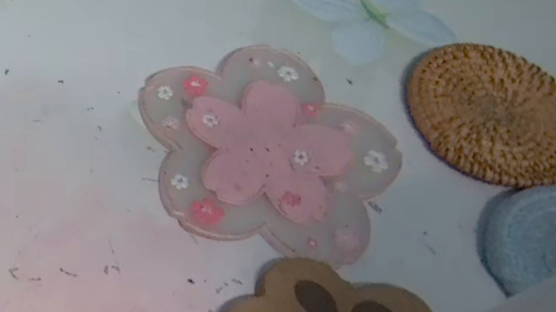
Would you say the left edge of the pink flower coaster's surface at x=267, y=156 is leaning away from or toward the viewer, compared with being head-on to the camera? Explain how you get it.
Normal (right, down, forward): x=0.54, y=-0.62, z=-0.57
Result: Toward
